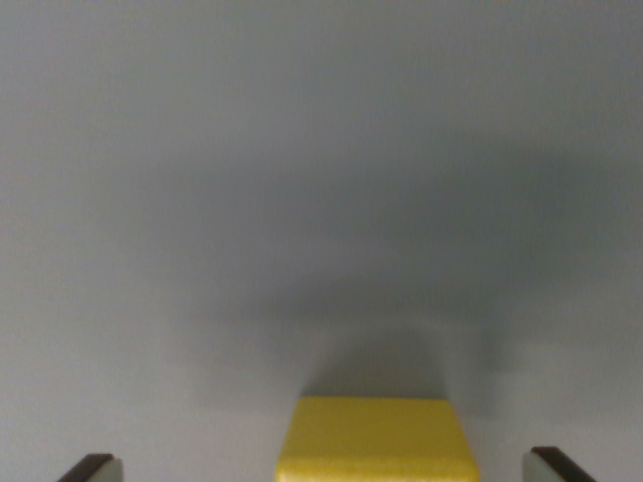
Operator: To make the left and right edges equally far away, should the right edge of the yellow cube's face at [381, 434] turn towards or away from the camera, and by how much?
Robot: Turn it 3° towards the camera
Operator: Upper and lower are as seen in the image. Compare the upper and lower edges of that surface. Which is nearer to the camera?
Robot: Lower
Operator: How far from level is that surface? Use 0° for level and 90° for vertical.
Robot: 88°
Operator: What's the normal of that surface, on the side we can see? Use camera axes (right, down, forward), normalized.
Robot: (0.00, -1.00, -0.07)
